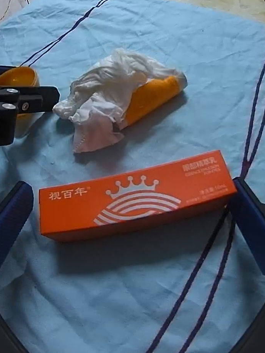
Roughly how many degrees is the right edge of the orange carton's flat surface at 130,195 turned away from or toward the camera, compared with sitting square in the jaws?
8° toward the camera
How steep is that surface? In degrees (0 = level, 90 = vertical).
0°
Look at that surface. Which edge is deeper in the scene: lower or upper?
The upper edge
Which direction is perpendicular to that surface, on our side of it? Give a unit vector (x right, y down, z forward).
x=-0.11, y=-0.40, z=-0.91
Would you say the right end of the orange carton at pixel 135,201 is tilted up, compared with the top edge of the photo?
Yes
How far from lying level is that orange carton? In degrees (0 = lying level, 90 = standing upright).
0°
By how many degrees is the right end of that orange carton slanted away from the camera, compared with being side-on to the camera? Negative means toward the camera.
-2
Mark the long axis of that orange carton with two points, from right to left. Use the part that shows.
232,173 and 37,219
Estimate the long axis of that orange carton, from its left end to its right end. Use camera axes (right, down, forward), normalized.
x=0.97, y=-0.24, z=-0.01
